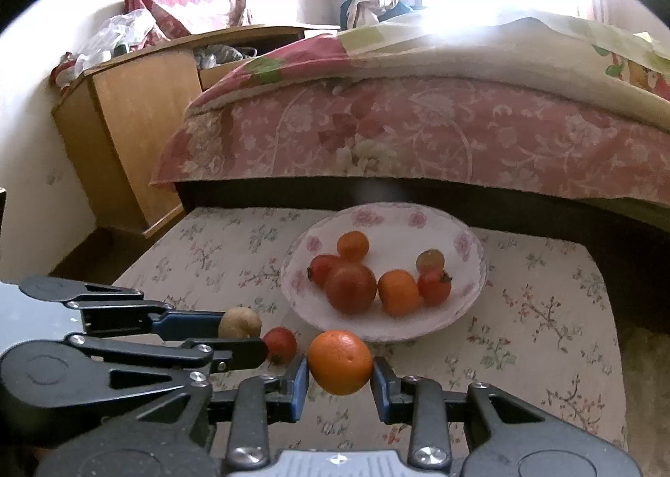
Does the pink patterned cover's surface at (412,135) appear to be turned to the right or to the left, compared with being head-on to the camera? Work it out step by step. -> Normal (right, down, forward): x=-0.44, y=0.22, z=-0.87
Result: Left.
